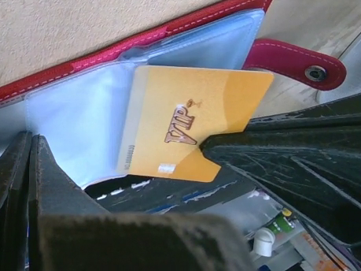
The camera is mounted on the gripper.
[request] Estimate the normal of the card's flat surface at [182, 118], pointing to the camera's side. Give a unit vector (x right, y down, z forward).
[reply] (0.15, 0.76, -0.63)
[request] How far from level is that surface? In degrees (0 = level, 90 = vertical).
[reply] 31 degrees
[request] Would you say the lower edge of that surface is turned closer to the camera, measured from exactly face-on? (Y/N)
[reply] N
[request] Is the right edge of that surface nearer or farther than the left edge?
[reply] farther
